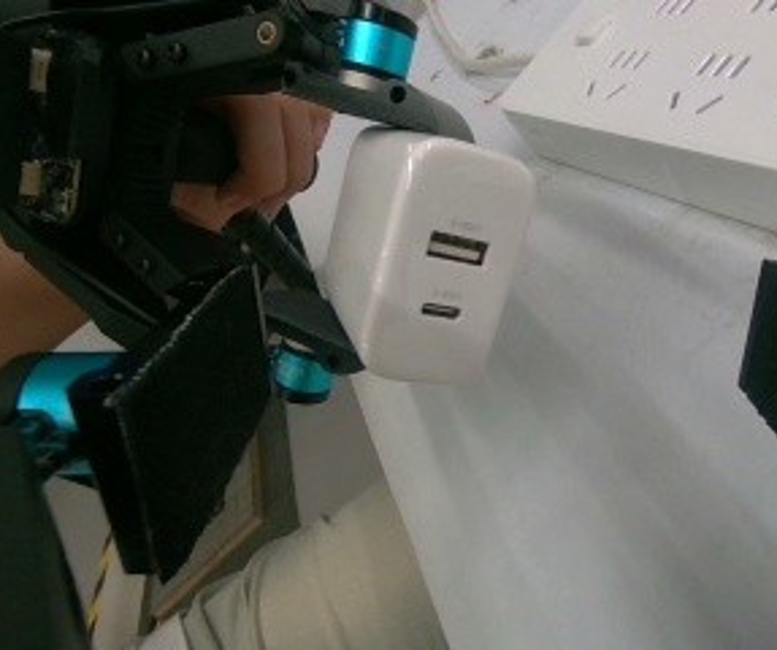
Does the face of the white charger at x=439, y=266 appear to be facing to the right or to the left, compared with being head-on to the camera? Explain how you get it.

Normal (right, down, forward): (0.09, 0.35, -0.93)
Result: right

